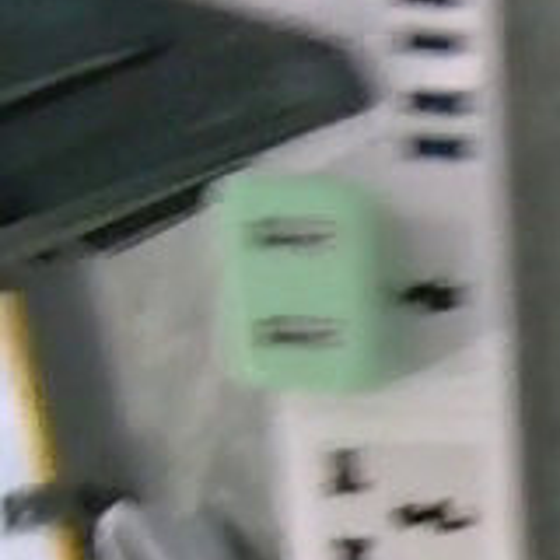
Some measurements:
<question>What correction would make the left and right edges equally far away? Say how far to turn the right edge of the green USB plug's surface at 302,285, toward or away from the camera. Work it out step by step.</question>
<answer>Normal (right, down, forward): (-0.12, -0.07, -0.99)
Result: Turn it away from the camera by 6 degrees.</answer>
